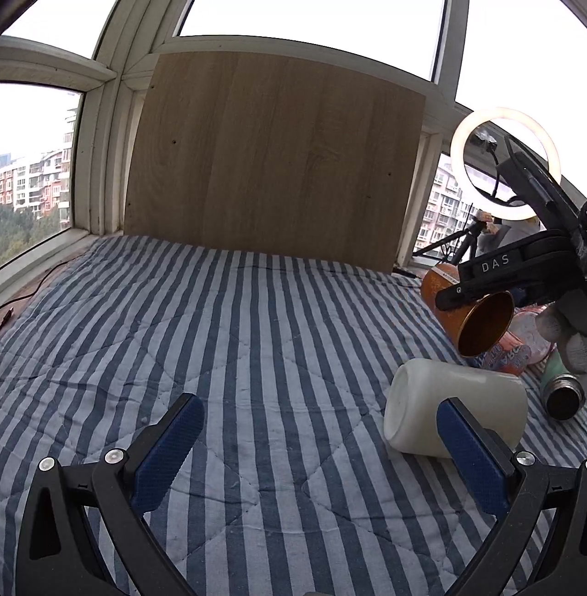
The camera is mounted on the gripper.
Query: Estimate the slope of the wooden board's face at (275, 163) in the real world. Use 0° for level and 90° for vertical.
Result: 82 deg
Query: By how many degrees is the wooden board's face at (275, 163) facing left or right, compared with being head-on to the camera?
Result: right by 1 deg
